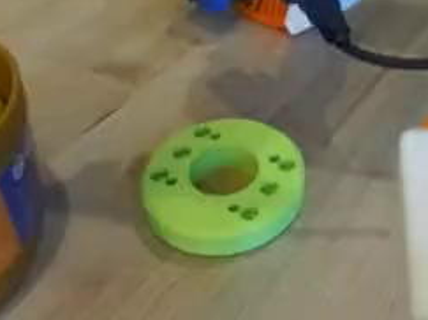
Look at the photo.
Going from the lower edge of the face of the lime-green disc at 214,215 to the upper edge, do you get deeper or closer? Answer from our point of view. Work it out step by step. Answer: Normal (right, down, forward): x=-0.09, y=-0.69, z=-0.72
Result: Deeper.
